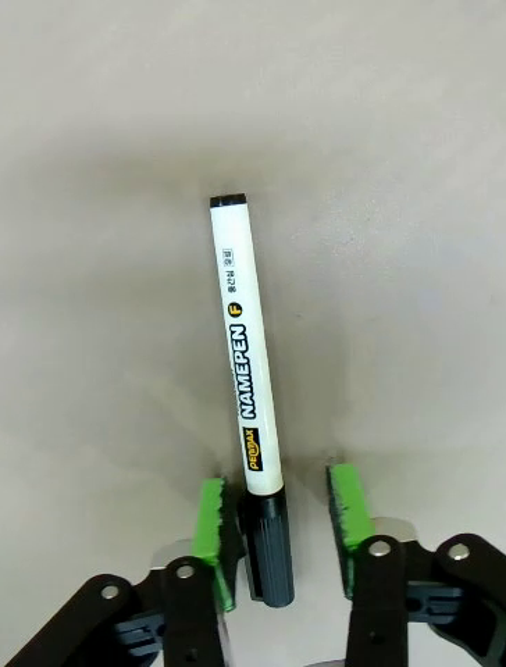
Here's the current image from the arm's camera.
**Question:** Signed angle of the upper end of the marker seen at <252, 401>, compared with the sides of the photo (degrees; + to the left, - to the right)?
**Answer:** 7

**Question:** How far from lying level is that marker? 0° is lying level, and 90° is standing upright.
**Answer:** 4 degrees

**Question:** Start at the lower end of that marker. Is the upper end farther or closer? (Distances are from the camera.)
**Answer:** closer

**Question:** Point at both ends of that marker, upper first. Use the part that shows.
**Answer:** <228, 195> and <276, 607>

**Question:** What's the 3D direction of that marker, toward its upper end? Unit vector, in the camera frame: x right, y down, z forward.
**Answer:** (-0.11, -0.97, -0.22)

